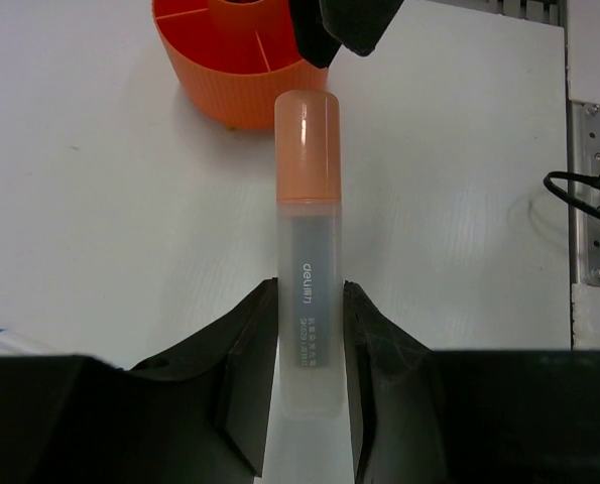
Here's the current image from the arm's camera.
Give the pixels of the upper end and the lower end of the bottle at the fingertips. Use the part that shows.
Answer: (305, 91) and (314, 418)
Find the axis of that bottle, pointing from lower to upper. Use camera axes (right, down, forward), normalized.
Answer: (-0.03, -1.00, 0.04)
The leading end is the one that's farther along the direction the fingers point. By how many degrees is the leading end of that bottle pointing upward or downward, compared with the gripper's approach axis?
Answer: 38 deg up
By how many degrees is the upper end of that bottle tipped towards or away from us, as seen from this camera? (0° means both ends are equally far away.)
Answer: 1 deg away
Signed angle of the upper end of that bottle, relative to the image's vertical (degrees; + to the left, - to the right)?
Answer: 1
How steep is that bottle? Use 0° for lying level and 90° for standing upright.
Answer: 15 deg
